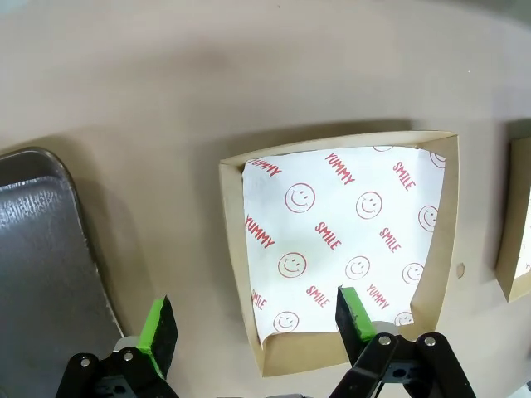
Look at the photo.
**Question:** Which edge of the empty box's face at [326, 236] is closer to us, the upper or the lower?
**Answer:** the upper edge

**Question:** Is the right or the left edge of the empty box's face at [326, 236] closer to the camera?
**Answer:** the left edge

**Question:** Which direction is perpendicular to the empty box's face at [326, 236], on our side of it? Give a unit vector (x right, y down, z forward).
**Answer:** [0.10, 0.26, -0.96]

